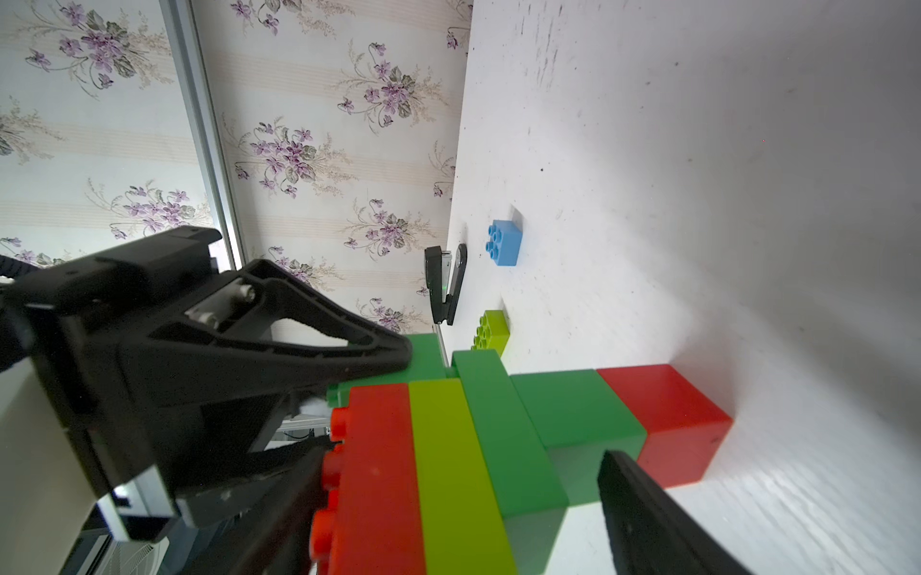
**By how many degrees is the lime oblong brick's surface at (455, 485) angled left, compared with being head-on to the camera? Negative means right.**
-5

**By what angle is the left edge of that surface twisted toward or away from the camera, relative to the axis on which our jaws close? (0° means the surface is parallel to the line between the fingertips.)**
toward the camera by 5°

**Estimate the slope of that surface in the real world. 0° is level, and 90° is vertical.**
88°

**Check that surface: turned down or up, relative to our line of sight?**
up

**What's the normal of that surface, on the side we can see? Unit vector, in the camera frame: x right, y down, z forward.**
(0.09, -0.89, -0.44)

